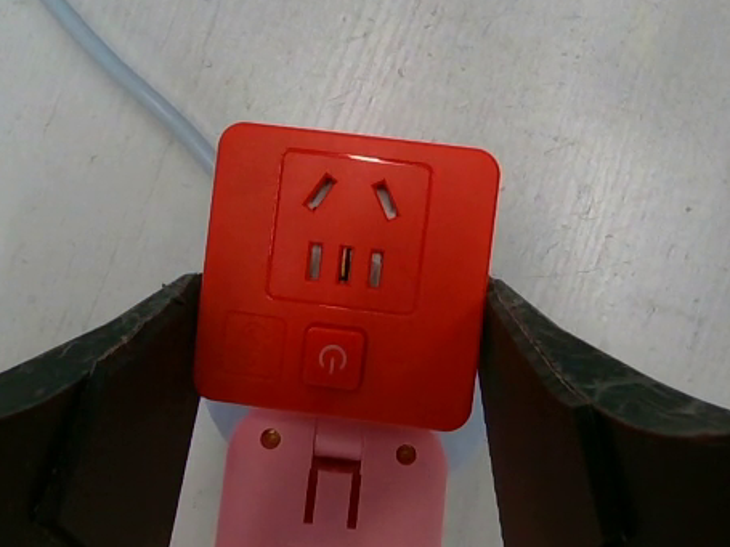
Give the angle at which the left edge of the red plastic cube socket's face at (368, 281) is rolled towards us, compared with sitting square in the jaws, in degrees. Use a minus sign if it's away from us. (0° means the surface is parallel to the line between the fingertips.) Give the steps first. Normal (right, down, forward): (-0.03, 0.06, -1.00)
Line between the fingertips: (1.00, 0.00, -0.01)
Result: -1
